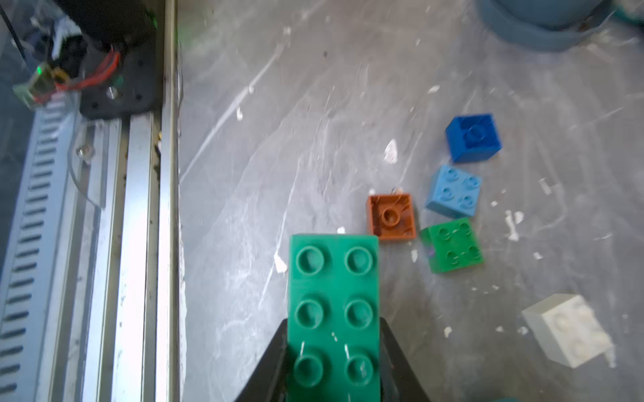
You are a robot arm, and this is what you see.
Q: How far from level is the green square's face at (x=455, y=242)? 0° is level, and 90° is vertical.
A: 3°.
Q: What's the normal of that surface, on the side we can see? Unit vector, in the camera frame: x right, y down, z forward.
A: x=-0.09, y=-0.31, z=-0.95
